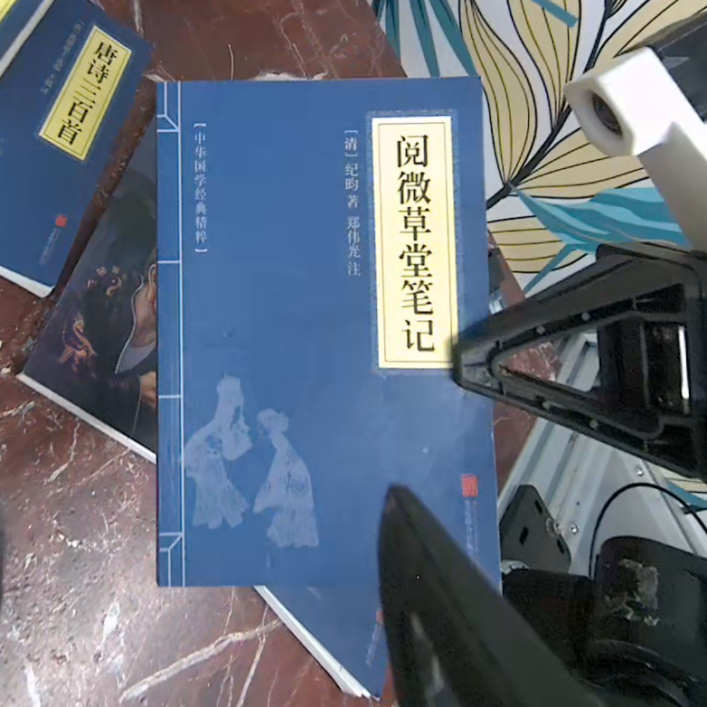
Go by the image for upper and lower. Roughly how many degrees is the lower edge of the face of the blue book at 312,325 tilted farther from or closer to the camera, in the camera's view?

10 degrees farther

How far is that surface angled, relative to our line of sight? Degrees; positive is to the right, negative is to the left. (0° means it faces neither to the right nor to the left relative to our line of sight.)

9

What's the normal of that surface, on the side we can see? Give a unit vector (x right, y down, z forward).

(0.22, 0.20, -0.96)

